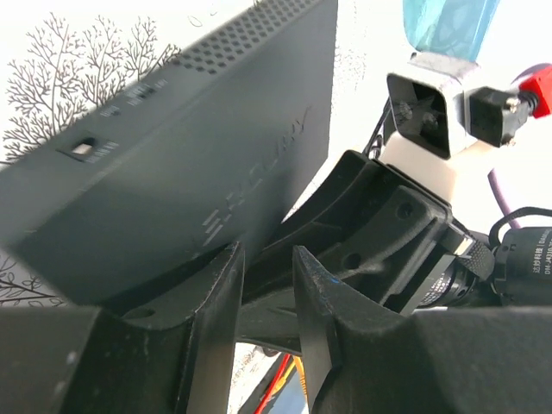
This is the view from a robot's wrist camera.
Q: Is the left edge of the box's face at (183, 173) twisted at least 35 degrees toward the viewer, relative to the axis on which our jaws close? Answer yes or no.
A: yes
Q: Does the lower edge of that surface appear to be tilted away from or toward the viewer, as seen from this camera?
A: away from the viewer
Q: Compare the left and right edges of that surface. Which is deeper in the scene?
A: the right edge
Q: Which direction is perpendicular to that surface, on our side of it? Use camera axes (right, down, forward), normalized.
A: (0.86, 0.33, -0.38)
